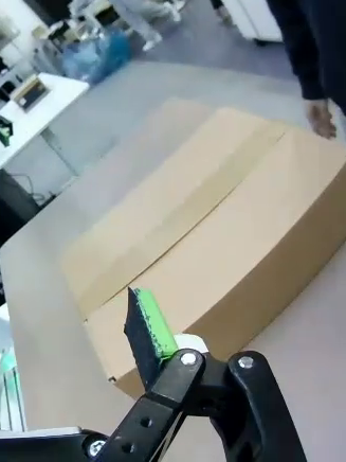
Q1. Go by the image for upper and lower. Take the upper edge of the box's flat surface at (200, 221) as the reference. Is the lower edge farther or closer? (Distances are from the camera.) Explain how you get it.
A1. Normal (right, down, forward): [-0.45, -0.64, -0.63]
Result: closer

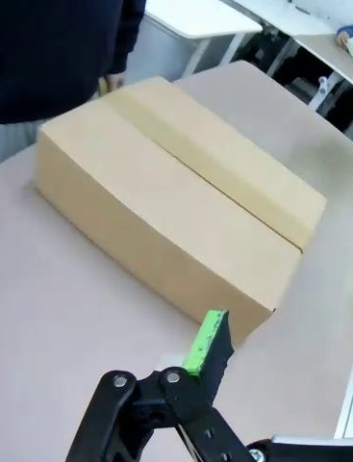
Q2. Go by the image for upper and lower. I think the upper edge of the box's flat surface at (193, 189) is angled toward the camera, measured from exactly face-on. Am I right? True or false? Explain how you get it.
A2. Normal (right, down, forward): [0.28, -0.60, -0.75]
Result: false

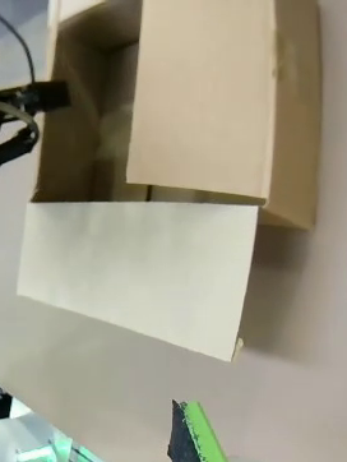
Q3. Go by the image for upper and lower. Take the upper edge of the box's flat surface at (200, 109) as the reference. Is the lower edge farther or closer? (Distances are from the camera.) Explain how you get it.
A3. Normal (right, down, forward): [-0.32, -0.10, -0.94]
Result: closer

